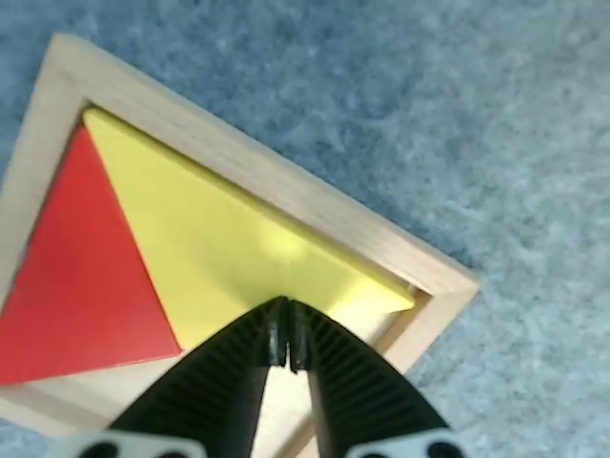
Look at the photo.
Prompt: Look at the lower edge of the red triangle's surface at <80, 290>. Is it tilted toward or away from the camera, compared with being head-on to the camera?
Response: Away from the camera

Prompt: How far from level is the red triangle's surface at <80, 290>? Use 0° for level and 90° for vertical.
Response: 1 degree

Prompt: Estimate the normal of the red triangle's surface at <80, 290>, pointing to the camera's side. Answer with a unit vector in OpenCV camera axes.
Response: (-0.05, 0.43, -0.90)

